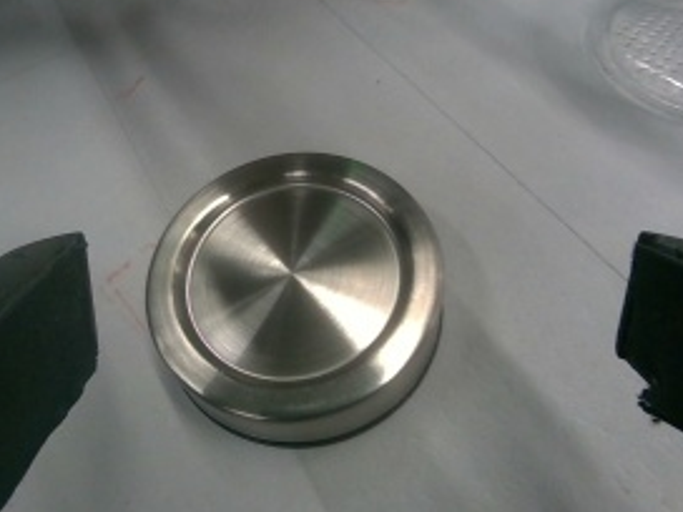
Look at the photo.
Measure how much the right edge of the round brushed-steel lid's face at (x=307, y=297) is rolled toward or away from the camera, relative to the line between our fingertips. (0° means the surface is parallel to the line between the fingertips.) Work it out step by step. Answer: Normal (right, down, forward): (-0.08, -0.48, -0.87)
Line between the fingertips: (1.00, 0.00, 0.07)
Result: Toward by 8 degrees.
